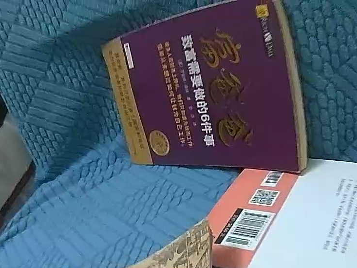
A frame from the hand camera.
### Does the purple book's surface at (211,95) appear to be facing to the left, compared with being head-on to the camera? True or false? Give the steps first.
Normal (right, down, forward): [-0.64, 0.25, -0.72]
Result: true

